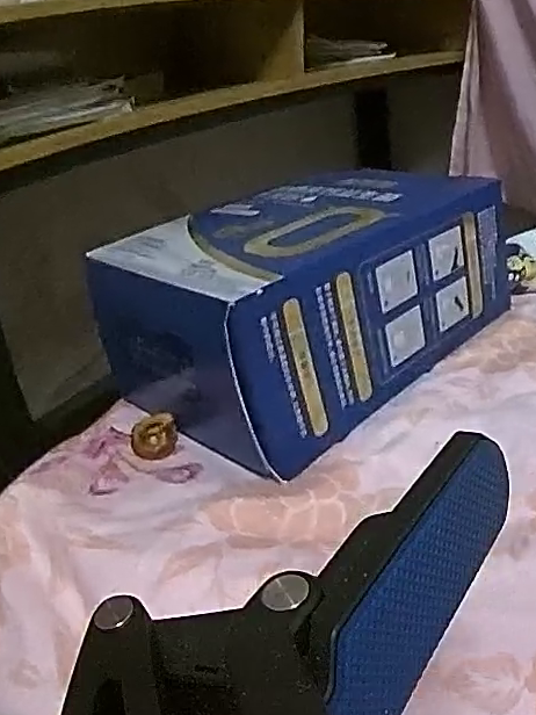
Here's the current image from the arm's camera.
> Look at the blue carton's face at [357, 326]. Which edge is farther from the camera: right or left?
Right
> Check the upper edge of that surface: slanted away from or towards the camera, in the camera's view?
Towards
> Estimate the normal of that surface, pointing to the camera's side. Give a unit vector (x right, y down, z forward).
x=0.62, y=0.16, z=-0.77
